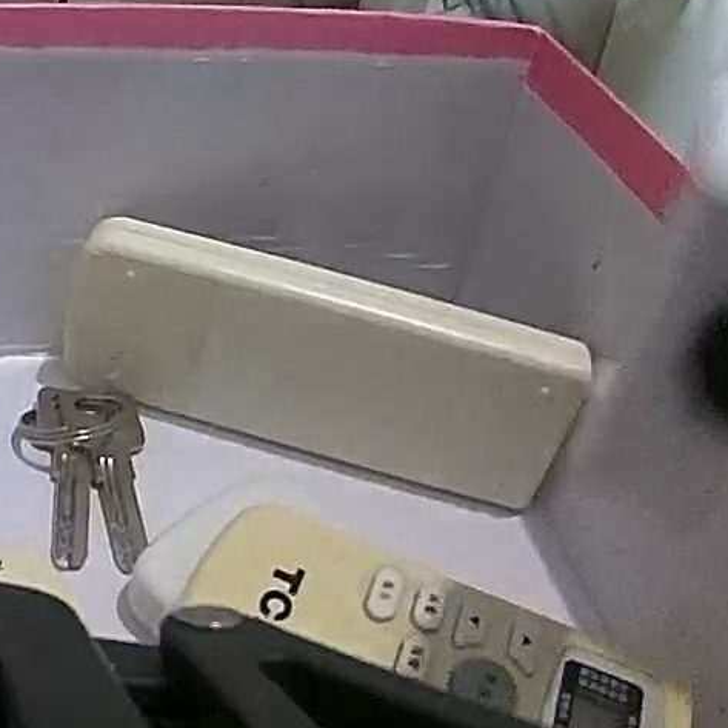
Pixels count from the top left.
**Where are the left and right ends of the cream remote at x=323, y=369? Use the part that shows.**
x=68, y=294 and x=573, y=445

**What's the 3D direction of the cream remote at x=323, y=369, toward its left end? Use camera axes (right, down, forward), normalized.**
[-0.95, -0.28, -0.13]

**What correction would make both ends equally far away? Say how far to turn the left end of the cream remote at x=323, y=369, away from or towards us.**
turn it 6 degrees away from us

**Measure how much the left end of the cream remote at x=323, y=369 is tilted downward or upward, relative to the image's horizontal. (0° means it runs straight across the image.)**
17 degrees up

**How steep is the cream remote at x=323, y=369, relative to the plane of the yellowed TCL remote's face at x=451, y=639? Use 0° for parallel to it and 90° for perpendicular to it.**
0 degrees

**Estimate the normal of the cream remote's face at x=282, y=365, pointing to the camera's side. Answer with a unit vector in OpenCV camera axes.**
[-0.08, 0.59, -0.80]

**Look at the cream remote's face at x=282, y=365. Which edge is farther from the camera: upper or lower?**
lower

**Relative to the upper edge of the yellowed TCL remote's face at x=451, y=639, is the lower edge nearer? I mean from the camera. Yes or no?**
yes

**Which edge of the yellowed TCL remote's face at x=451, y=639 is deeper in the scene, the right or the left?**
right

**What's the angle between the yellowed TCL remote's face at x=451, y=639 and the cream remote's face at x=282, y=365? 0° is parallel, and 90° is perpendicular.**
85 degrees

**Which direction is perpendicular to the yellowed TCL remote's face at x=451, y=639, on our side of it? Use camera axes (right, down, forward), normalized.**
[0.30, -0.70, -0.65]

